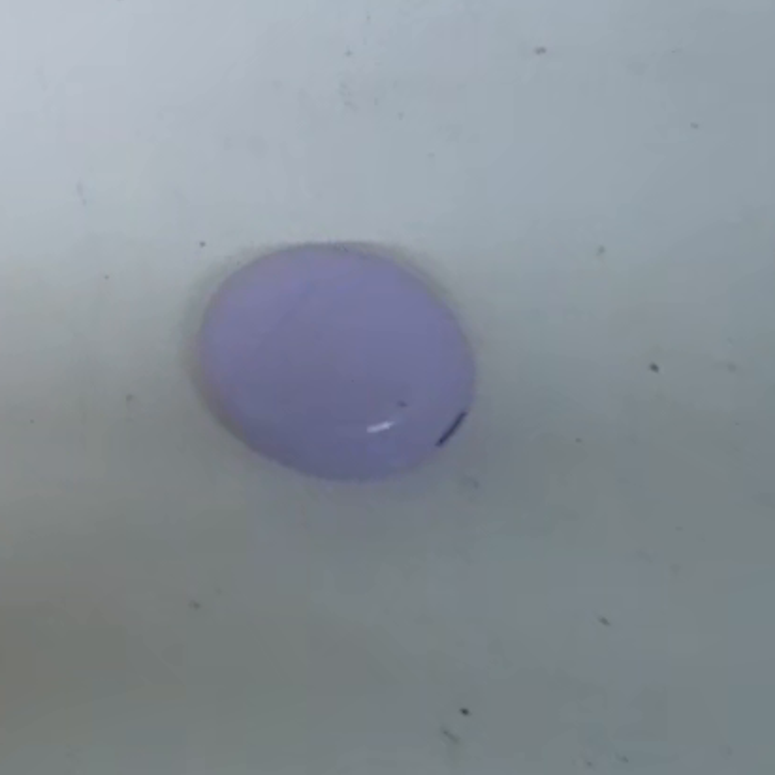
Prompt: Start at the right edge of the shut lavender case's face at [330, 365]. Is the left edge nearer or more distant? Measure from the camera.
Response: more distant

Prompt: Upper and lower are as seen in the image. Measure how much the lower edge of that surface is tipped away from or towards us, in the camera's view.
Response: towards by 26 degrees

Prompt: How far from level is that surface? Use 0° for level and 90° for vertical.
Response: 3 degrees

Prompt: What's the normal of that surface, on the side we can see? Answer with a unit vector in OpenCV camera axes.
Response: x=-0.16, y=-0.42, z=-0.89

